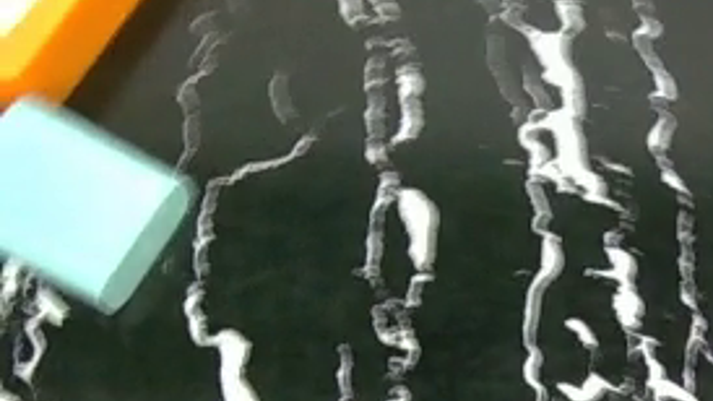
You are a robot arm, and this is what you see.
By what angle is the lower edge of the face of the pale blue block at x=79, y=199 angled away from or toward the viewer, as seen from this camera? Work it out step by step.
Normal (right, down, forward): (0.04, -0.25, -0.97)
Result: 14° toward
